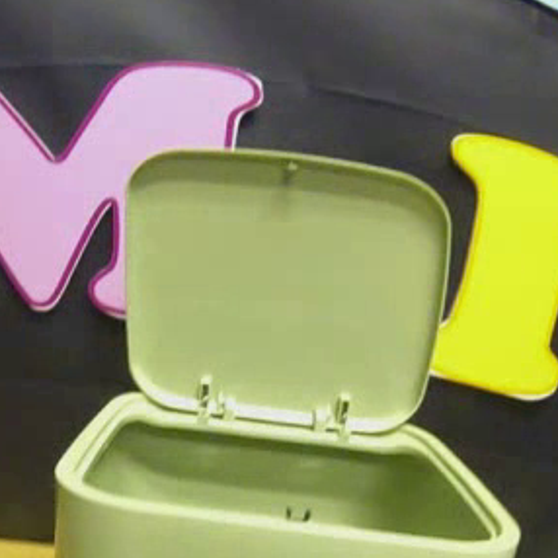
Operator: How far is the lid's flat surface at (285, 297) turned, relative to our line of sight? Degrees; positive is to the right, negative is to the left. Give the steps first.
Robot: Normal (right, down, forward): [0.03, 0.08, -1.00]
Result: 2
